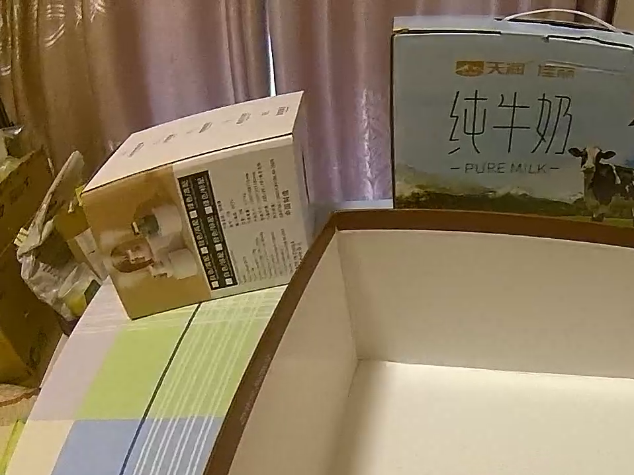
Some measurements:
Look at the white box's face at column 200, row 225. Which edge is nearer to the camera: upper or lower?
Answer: The upper edge
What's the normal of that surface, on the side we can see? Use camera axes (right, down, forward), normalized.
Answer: (0.01, 0.51, -0.86)
